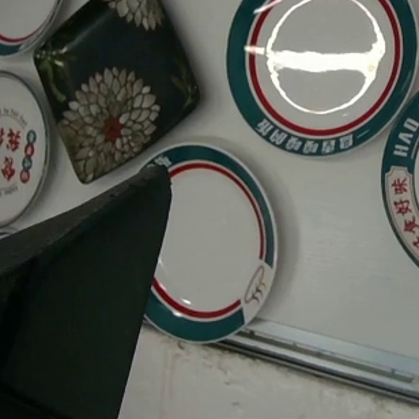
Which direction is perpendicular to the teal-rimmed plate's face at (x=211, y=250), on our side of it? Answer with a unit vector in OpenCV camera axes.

(-0.58, 0.11, -0.80)

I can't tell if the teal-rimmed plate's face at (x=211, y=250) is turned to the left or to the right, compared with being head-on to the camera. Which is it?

left

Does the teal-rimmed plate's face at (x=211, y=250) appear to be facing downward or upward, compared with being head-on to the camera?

down

